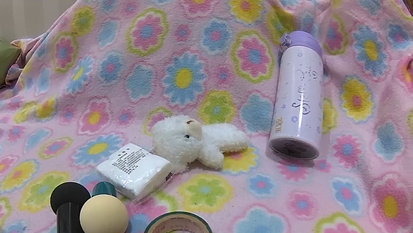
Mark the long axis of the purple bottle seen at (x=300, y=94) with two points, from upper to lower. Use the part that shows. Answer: (x=302, y=31) and (x=292, y=157)
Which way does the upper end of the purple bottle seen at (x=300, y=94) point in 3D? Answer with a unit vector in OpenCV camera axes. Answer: (0.26, -0.87, 0.42)
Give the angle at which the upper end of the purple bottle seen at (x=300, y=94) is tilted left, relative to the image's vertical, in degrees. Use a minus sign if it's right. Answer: -4
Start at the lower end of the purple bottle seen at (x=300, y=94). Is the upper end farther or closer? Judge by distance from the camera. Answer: Farther
